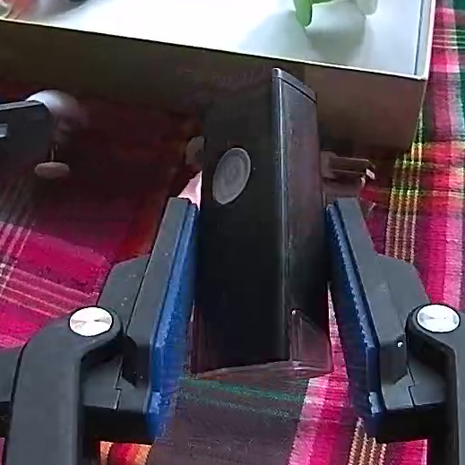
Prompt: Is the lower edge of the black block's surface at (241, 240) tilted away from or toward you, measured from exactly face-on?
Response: toward me

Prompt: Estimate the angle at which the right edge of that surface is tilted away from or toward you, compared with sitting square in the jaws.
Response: toward me by 38 degrees

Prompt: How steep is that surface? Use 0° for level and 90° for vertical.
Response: 35 degrees

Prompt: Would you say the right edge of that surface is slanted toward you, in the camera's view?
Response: yes

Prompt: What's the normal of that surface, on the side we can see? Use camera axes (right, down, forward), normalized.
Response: (-0.65, -0.27, -0.71)

